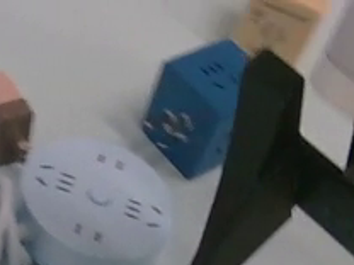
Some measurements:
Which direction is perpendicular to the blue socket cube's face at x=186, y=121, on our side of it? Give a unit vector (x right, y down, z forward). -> [-0.66, 0.27, -0.70]
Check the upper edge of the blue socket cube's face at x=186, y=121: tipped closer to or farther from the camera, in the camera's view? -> closer
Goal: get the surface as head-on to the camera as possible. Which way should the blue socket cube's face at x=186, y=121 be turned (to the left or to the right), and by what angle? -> turn it right by 42°
